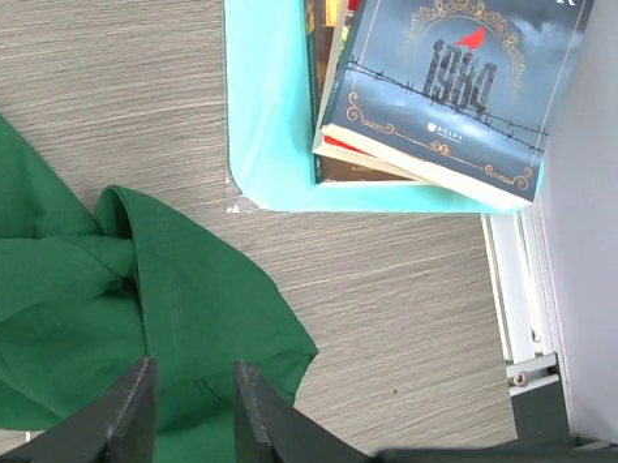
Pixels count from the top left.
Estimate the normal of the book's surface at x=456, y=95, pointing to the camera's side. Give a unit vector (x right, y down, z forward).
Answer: x=0.36, y=-0.15, z=-0.92
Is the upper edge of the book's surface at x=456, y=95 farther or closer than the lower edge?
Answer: farther
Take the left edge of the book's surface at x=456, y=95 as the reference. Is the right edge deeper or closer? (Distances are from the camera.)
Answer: deeper
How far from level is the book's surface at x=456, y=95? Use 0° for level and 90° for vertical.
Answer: 3°
